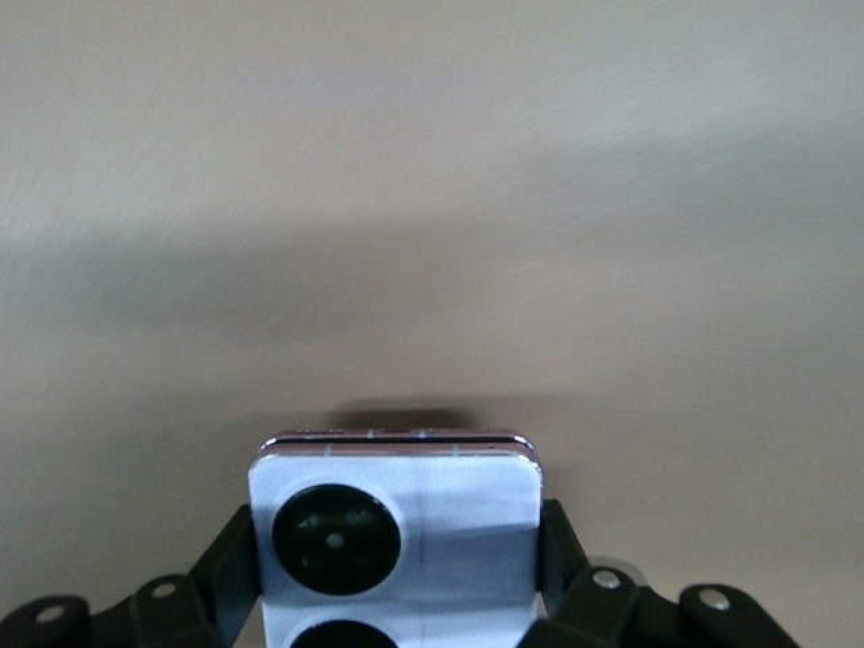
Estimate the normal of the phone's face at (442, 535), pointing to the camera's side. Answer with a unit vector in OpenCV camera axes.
(0.00, 0.16, -0.99)

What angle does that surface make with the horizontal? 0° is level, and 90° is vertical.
4 degrees

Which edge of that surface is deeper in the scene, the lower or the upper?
lower

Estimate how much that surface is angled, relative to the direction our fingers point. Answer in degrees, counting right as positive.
0

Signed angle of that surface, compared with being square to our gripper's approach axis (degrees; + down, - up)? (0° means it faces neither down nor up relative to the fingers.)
3

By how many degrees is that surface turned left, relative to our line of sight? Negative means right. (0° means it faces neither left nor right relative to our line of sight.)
-1

